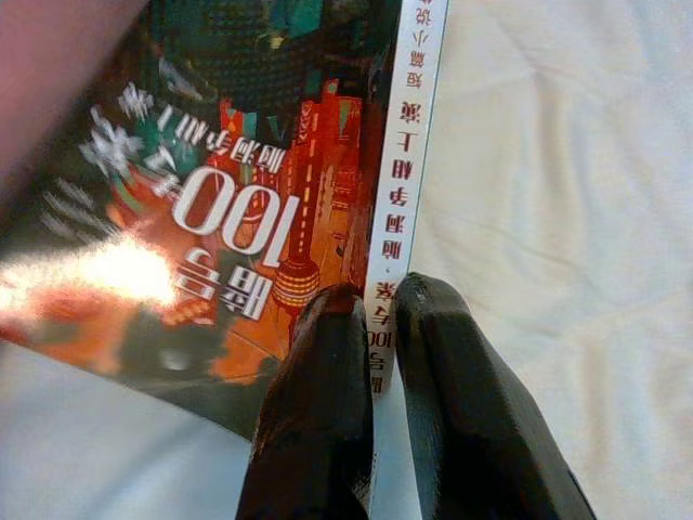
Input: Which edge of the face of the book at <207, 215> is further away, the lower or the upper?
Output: Upper
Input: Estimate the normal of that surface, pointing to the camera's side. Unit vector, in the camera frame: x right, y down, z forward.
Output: (-0.05, -0.09, -0.99)
